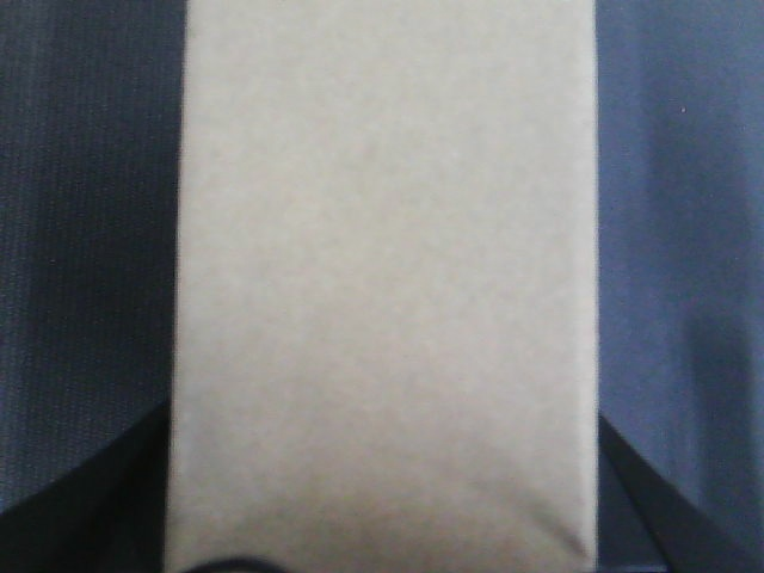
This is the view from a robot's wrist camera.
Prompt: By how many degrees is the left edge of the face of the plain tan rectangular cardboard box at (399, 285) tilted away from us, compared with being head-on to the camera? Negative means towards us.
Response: -2

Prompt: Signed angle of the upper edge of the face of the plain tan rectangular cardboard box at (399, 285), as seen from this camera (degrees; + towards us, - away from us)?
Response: -4

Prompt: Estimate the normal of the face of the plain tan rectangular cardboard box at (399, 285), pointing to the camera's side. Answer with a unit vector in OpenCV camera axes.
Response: (0.01, -0.06, -1.00)

